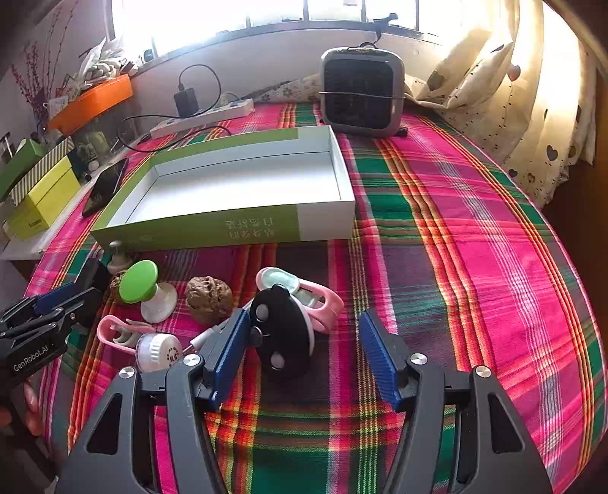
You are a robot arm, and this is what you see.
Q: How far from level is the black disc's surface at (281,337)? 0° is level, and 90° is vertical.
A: 36°
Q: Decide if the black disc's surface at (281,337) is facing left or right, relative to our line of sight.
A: left
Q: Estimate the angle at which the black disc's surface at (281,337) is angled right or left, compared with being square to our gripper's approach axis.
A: 17° left
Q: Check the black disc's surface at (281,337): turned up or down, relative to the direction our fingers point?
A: up
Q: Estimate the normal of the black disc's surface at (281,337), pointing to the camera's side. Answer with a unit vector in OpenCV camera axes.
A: (-0.27, -0.12, -0.96)
